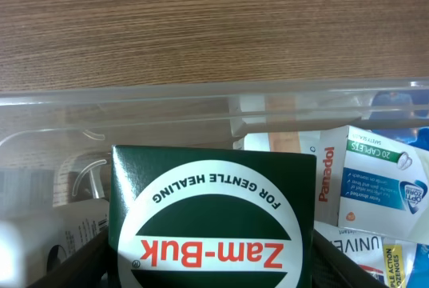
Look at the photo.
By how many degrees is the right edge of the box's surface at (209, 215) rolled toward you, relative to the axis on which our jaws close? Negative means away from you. -3
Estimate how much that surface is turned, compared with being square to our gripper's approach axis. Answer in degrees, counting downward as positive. -30
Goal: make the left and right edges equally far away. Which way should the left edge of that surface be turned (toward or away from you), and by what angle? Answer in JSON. {"turn": "away", "degrees": 3}
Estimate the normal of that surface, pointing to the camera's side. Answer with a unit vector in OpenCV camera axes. (0.08, -0.06, -1.00)
